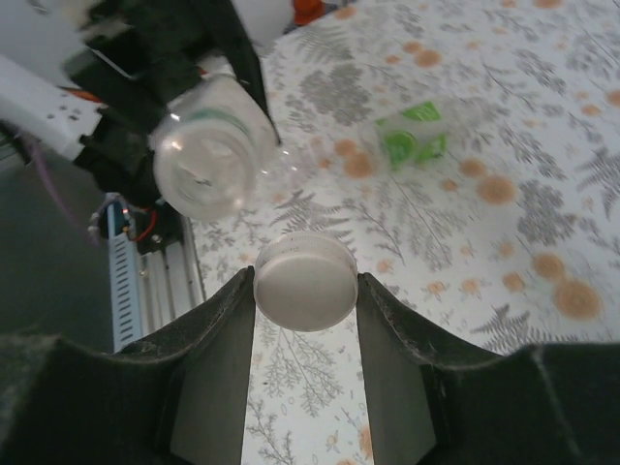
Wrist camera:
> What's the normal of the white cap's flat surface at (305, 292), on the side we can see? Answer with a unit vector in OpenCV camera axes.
(0.02, 0.46, -0.89)
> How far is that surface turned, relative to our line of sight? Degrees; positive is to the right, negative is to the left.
1
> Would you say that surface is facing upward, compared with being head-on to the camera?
no
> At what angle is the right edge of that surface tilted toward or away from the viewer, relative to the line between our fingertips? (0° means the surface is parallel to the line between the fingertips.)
2 deg away
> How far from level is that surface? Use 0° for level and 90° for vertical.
59 deg
